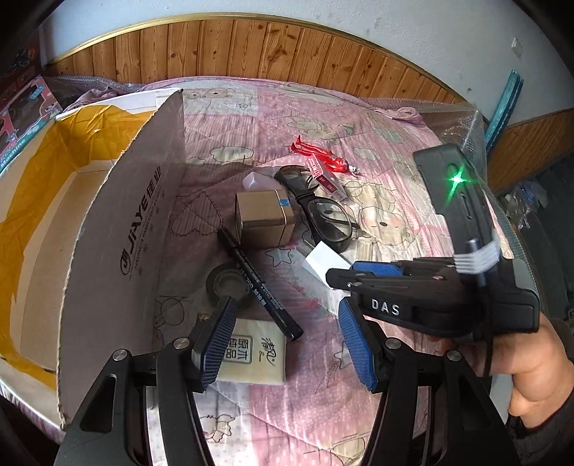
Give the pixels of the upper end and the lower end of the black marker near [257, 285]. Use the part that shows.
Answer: [220, 229] and [297, 338]
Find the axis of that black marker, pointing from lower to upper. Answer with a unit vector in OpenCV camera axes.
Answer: [-0.57, -0.60, 0.55]
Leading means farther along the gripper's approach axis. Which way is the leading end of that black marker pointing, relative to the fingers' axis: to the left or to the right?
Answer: Left.
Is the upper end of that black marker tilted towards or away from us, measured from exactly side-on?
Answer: Away.
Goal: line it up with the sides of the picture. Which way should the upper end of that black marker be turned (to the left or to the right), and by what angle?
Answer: Turn it right by 35°.
